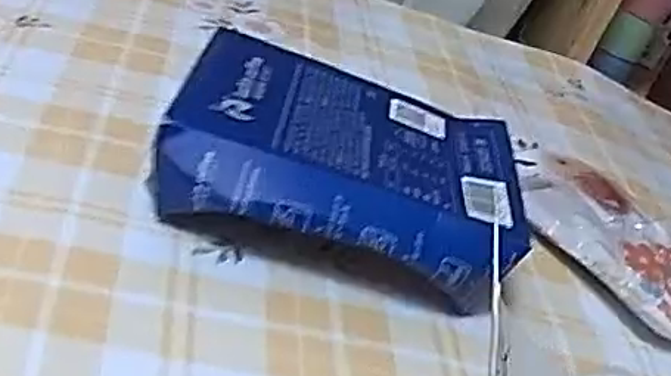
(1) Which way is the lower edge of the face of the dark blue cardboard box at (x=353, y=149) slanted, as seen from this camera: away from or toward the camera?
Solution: toward
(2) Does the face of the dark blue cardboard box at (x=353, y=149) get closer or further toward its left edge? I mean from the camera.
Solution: closer
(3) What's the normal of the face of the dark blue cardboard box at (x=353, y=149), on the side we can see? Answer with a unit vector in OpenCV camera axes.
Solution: (0.36, -0.82, -0.44)
